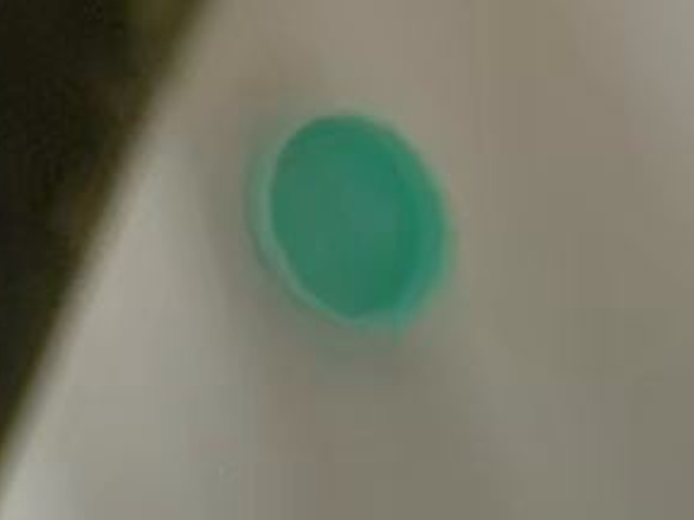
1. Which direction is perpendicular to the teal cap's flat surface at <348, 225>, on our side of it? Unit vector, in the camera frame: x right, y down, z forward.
x=0.43, y=0.00, z=-0.90
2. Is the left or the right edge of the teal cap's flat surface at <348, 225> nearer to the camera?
Left.
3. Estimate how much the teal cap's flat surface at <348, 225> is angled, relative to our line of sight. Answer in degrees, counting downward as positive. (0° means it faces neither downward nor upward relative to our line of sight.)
-1
